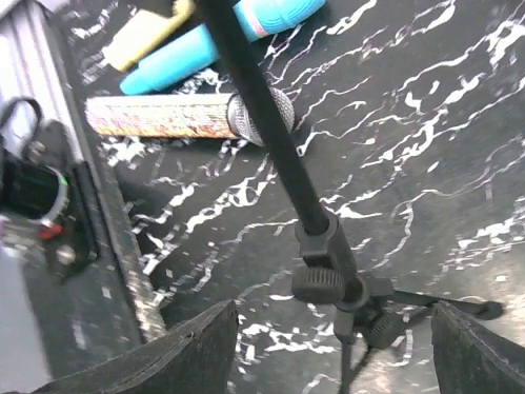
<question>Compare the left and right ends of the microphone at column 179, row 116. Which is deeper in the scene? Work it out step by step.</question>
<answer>Ends: right column 261, row 117; left column 86, row 116
Axis, left to right (right, down, forward): (0.82, 0.08, -0.56)
Result: the left end</answer>
